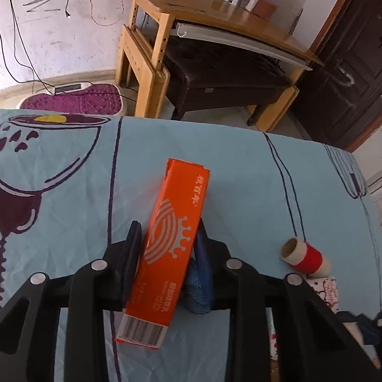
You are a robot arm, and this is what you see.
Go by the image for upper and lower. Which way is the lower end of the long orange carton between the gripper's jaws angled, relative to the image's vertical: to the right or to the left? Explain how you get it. Ends: lower (x=138, y=348); upper (x=188, y=161)
Result: Left.
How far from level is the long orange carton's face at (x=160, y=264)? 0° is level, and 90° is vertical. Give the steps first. Normal (right, down, forward): [0.19, -0.43, -0.88]
Up: [0.34, -0.42, -0.84]
Result: 9°.
